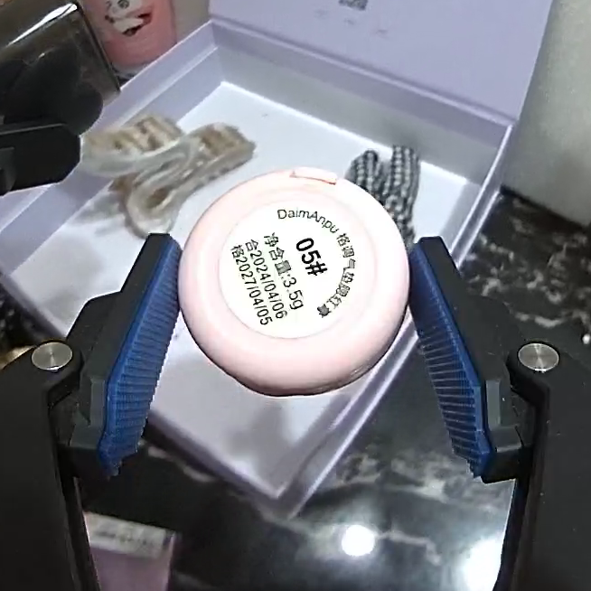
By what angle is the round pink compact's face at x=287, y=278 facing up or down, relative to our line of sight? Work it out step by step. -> Normal (right, down, forward): (-0.14, -0.26, -0.96)
Result: Up by 17 degrees
